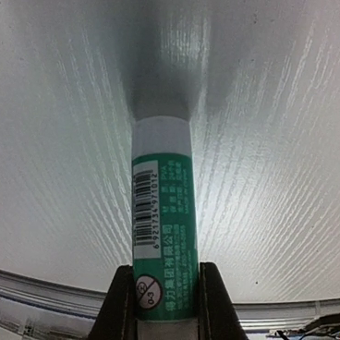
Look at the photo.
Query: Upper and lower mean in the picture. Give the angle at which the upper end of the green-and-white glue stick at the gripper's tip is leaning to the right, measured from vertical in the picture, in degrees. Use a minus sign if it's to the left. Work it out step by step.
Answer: Ends: upper (160, 116); lower (167, 321)
Result: -2
